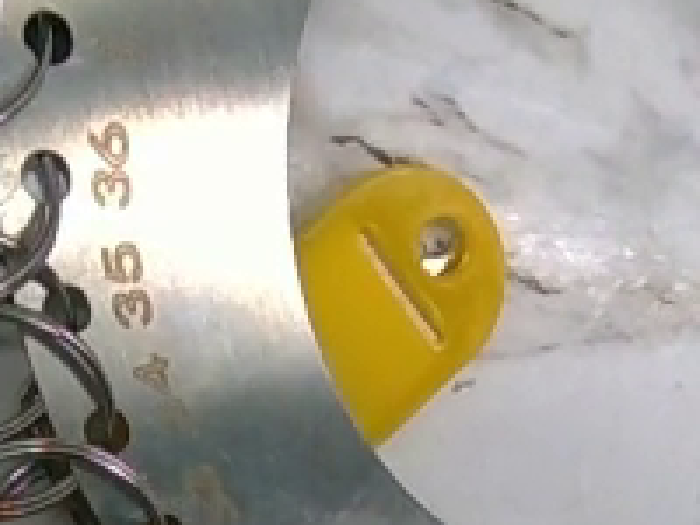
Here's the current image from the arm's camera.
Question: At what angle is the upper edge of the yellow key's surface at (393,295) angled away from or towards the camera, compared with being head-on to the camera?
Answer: 1° away

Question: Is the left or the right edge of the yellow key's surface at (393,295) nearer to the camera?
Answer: Left

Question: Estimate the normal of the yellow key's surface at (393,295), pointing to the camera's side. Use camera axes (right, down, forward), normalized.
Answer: (0.38, -0.03, -0.92)

